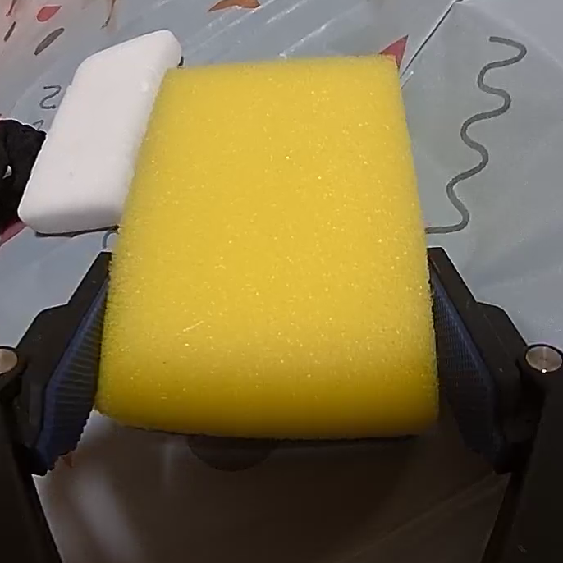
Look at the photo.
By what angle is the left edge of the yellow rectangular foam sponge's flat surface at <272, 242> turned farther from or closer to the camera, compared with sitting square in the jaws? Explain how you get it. Normal (right, down, forward): x=-0.10, y=-0.39, z=-0.92
Line between the fingertips: x=1.00, y=0.00, z=0.02
Result: Farther by 7°.
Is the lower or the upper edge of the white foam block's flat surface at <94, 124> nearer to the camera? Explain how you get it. Normal (right, down, forward): x=-0.33, y=-0.37, z=-0.87
Result: Lower.
